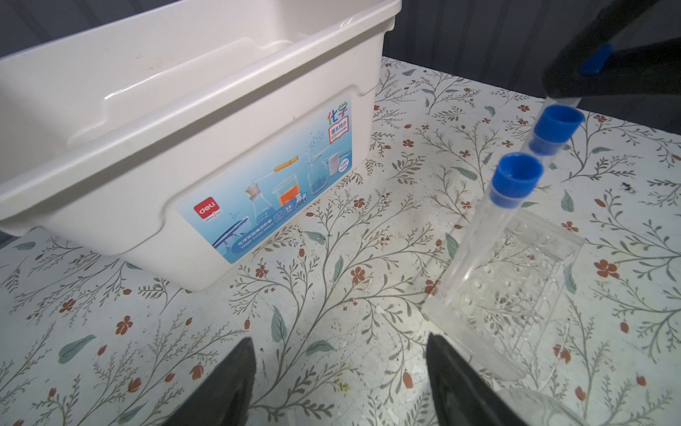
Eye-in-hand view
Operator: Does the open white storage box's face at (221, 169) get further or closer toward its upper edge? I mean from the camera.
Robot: closer
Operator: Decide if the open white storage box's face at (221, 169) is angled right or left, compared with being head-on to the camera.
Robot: right
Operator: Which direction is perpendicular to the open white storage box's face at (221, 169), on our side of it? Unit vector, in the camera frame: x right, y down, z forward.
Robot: x=0.69, y=0.60, z=-0.40
